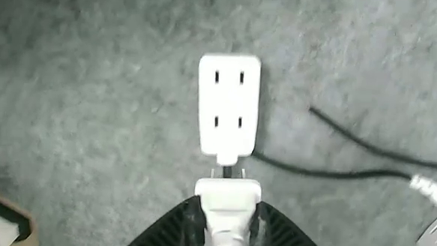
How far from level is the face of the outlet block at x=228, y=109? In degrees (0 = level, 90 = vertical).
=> 4°
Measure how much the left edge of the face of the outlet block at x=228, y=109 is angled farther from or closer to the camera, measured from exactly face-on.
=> 0°
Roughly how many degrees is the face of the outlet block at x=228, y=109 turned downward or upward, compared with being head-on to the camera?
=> 15° down
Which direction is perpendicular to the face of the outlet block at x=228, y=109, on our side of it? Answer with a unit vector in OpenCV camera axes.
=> (-0.03, 0.30, -0.95)
